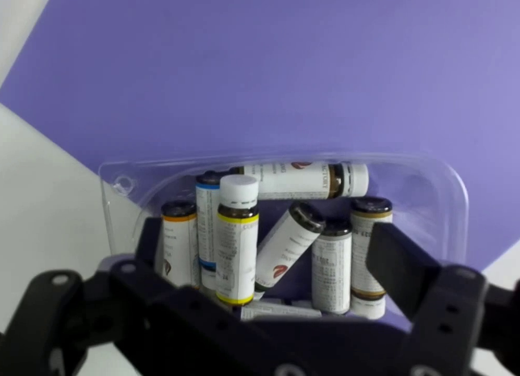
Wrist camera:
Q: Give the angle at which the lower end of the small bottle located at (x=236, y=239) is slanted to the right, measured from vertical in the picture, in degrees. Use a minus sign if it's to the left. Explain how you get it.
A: Ends: lower (x=235, y=306); upper (x=237, y=175)
Result: -1
